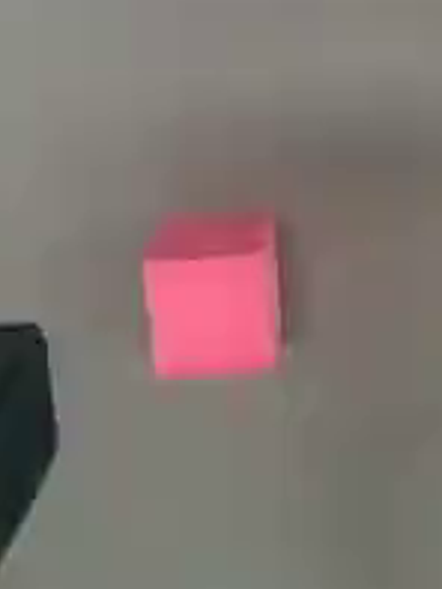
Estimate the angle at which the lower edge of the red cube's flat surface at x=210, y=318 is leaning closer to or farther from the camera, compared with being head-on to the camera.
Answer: 28 degrees farther.
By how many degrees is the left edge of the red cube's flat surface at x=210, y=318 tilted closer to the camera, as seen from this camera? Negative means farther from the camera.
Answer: -7
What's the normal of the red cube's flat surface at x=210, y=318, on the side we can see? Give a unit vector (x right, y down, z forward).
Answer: (-0.09, 0.44, -0.89)
